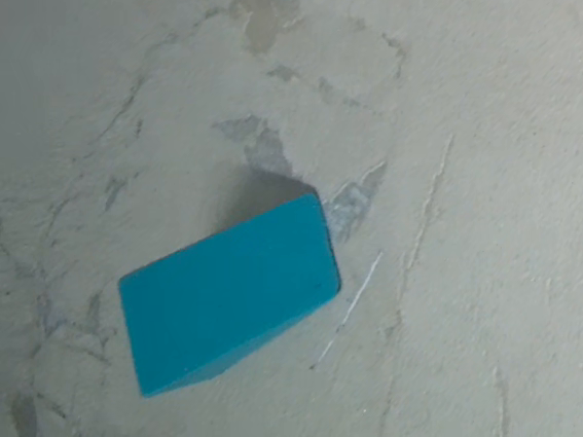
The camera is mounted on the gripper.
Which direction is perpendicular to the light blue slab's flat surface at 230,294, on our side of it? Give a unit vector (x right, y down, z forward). x=-0.27, y=-0.09, z=-0.96
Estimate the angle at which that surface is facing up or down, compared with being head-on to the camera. 2° up
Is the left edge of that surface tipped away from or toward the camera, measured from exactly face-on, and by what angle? 18° away
